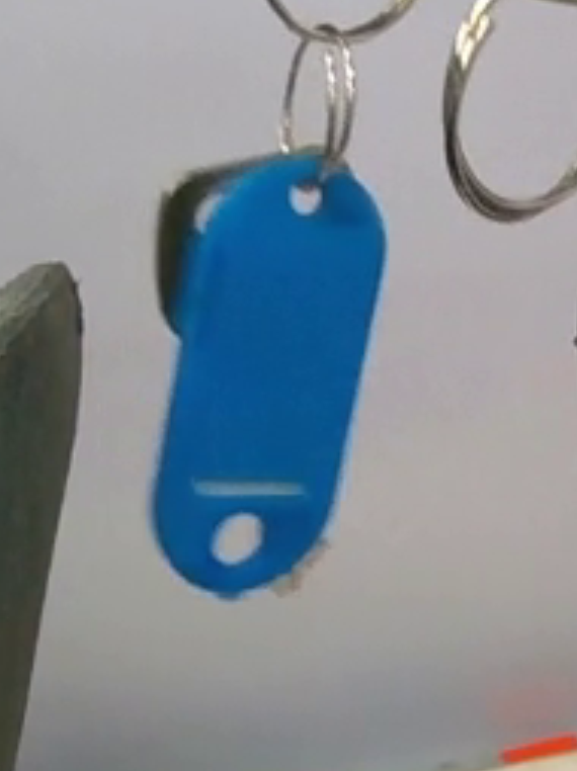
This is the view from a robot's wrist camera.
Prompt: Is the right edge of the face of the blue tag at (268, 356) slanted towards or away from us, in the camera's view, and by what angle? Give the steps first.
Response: Normal (right, down, forward): x=0.31, y=0.24, z=-0.92
Result: Away by 17°.

